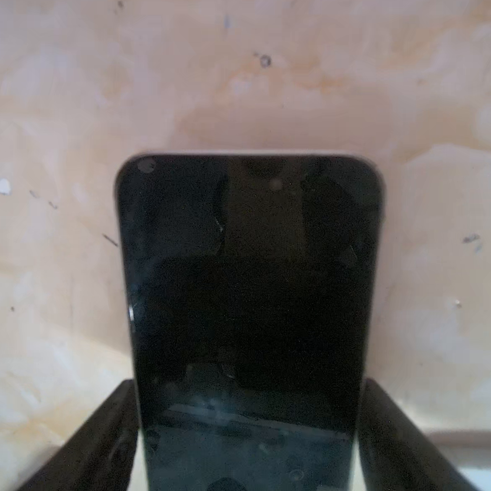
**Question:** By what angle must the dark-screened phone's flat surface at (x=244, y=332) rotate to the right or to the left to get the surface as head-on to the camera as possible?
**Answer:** Turn it 6° right

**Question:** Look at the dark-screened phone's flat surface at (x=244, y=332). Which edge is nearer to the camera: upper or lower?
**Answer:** Upper

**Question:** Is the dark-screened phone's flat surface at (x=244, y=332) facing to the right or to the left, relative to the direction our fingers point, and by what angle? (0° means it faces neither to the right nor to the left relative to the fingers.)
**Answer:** 5° left

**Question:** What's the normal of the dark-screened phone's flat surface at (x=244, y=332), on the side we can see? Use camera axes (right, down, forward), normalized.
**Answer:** (-0.08, 0.24, -0.97)

